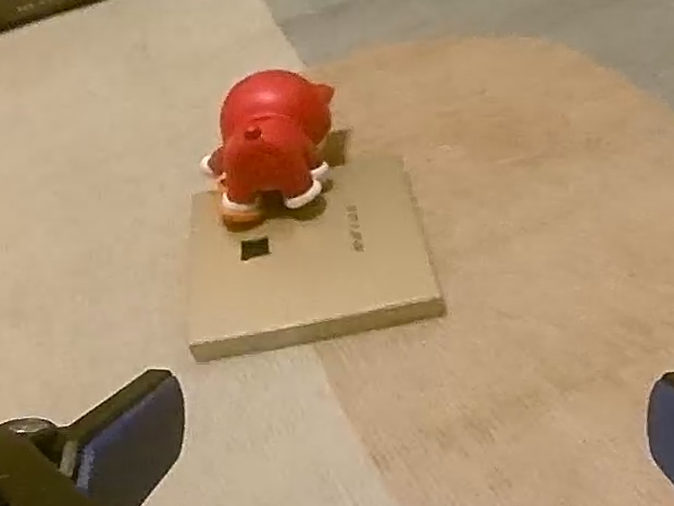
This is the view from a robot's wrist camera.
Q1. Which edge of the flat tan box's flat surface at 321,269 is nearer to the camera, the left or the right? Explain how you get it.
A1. Normal (right, down, forward): [-0.17, -0.72, -0.67]
Result: right

